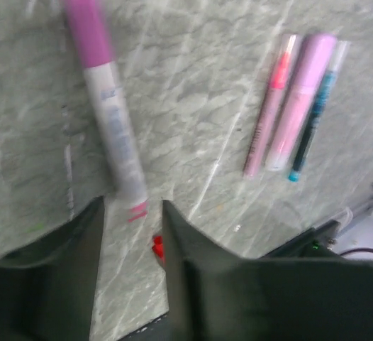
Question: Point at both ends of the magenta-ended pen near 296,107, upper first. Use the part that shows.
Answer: 323,33 and 273,171

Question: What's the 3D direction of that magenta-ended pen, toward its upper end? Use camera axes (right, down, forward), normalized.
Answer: x=0.20, y=-0.90, z=-0.38

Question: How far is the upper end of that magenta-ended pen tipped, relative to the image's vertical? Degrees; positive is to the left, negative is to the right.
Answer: -20

